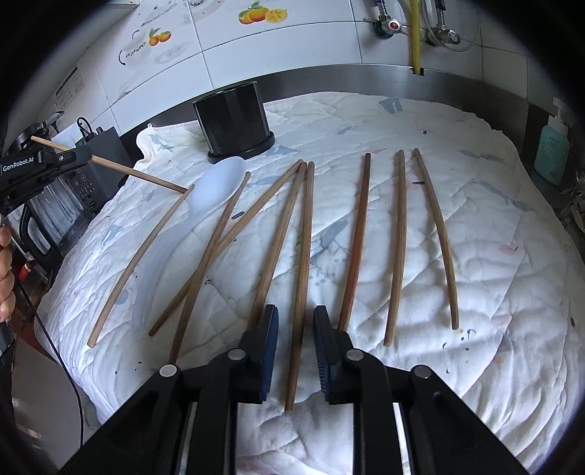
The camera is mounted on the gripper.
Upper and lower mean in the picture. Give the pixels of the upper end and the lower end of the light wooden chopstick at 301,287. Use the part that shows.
311,161 and 289,412

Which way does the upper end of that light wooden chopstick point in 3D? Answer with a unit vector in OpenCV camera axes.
(0.10, -0.72, 0.69)

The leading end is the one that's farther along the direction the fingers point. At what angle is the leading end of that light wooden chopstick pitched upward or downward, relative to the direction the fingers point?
35 deg upward

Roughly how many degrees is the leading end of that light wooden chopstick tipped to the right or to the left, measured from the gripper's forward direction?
7 deg to the right

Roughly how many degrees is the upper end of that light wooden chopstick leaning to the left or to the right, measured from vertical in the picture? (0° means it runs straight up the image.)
5 deg to the right

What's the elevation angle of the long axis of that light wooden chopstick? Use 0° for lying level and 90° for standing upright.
1 deg

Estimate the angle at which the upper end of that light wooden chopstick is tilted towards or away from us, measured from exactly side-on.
45 deg away from us

